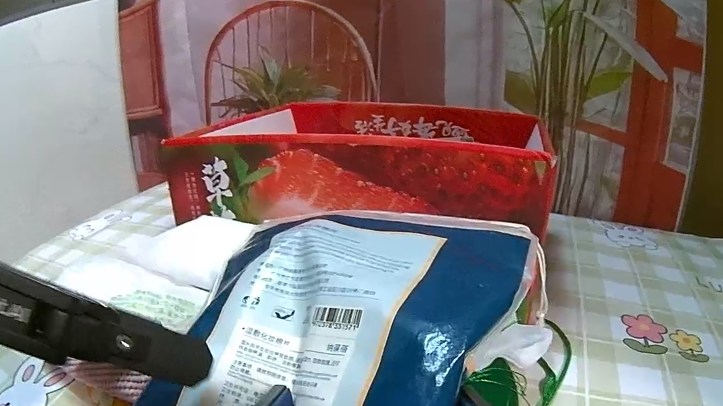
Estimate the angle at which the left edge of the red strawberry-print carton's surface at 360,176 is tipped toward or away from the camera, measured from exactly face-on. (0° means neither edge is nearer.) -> 21 degrees away.
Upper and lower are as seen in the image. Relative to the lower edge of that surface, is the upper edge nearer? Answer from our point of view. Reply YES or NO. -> YES
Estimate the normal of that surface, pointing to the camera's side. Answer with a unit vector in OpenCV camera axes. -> x=-0.35, y=0.28, z=-0.89
